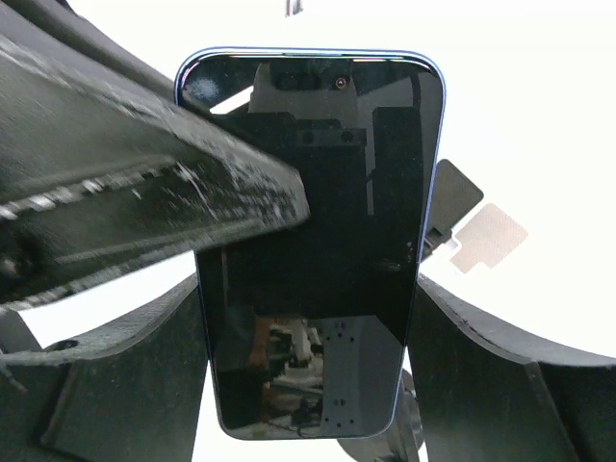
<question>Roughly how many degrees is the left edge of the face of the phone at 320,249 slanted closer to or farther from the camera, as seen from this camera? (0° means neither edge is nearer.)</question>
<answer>6 degrees closer</answer>
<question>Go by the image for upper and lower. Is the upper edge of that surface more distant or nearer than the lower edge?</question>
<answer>nearer</answer>
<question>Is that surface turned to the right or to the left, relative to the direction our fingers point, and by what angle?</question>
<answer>5 degrees right</answer>
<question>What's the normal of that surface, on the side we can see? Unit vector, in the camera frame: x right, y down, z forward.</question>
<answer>[0.06, 0.37, -0.93]</answer>
